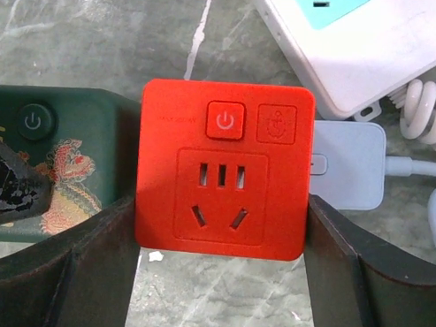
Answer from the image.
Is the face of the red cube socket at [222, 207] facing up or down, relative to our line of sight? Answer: Down.
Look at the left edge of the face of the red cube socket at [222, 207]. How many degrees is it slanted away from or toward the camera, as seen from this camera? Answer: Away from the camera by 5°.
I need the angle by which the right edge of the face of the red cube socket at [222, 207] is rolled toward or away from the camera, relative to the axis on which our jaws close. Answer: Toward the camera by 3°.
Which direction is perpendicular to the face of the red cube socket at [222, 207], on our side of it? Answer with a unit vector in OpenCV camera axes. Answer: x=-0.11, y=0.07, z=-0.99
